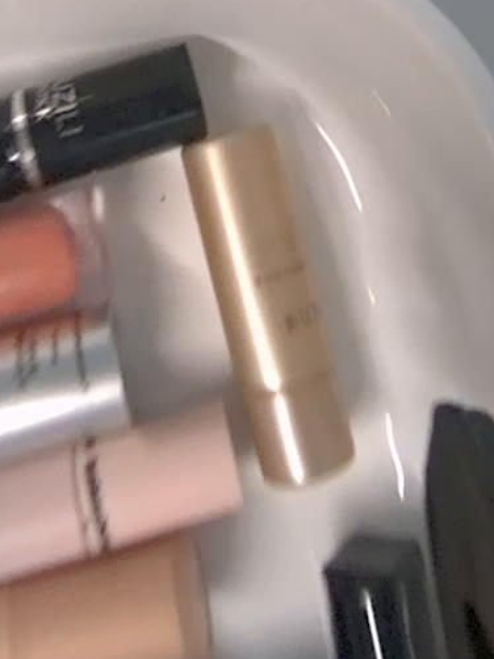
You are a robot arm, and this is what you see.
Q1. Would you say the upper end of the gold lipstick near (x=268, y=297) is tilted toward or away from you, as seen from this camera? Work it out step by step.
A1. Ends: upper (x=224, y=133); lower (x=317, y=483)
Axis, lower to upper (right, down, forward): [-0.26, -0.93, -0.25]
Result: toward me

